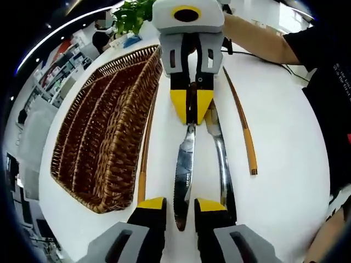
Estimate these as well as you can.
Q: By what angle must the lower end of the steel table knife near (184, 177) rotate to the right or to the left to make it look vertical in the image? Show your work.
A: Ends: lower (177, 230); upper (189, 123)
Result: turn it 6 degrees to the right
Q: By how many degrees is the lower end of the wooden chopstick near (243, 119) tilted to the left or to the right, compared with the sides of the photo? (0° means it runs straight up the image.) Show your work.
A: Ends: lower (253, 175); upper (222, 66)
Result: 16 degrees to the right
